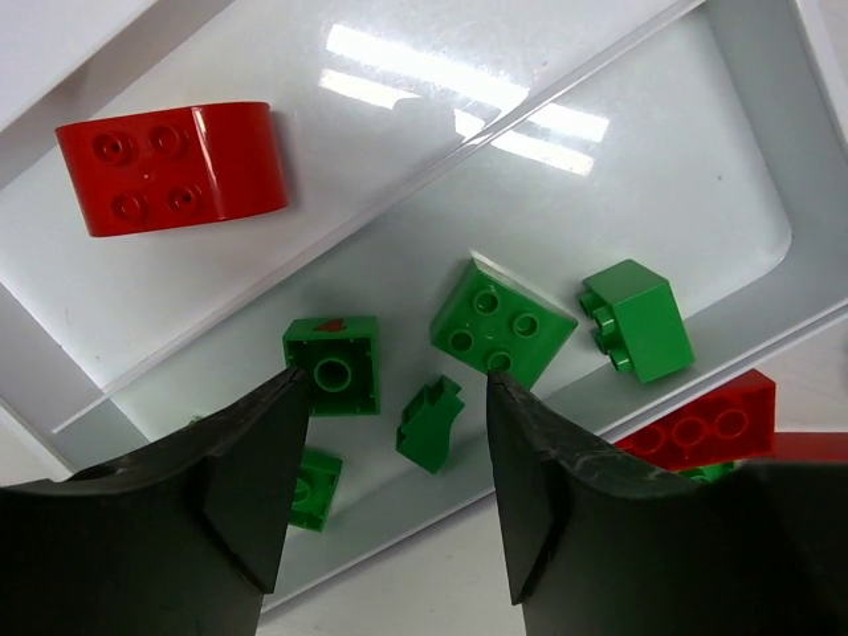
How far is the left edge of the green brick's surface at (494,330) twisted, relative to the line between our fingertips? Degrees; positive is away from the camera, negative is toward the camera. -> -1
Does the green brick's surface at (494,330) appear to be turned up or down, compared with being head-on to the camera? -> Down.
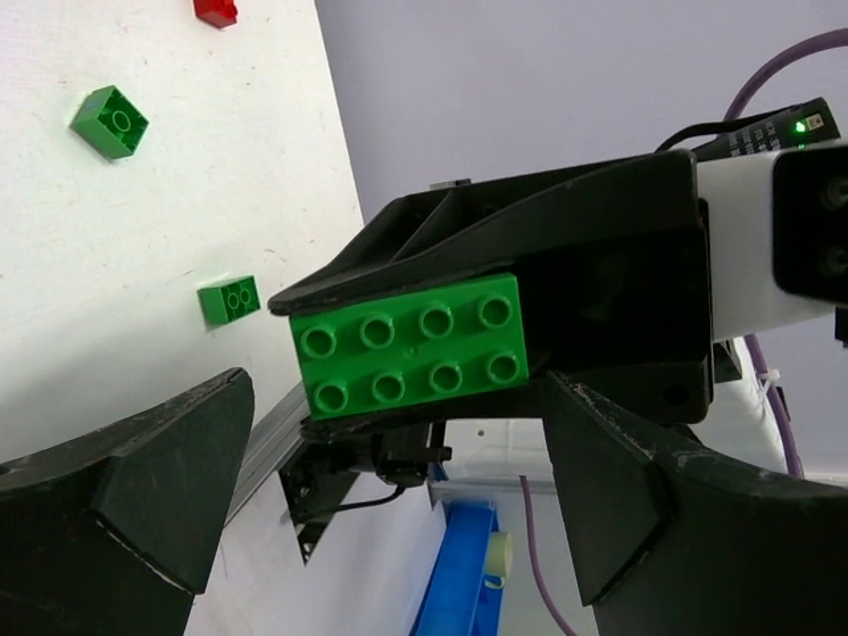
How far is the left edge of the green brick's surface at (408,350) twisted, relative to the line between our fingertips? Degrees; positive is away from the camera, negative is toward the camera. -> -2
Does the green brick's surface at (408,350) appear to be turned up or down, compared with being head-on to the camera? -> Down.
